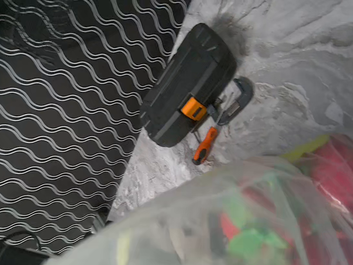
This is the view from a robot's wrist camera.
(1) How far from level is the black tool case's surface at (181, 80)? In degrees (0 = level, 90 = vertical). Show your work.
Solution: Normal (right, down, forward): x=-0.67, y=-0.31, z=-0.67
Up: x=-0.68, y=-0.33, z=-0.66
Result: 1°
